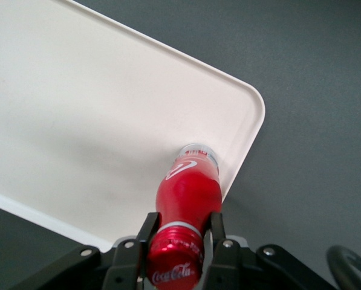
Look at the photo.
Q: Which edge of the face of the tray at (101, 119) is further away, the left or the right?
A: the left edge
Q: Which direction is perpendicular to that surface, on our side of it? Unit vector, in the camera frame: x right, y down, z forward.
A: [-0.07, 0.14, -0.99]
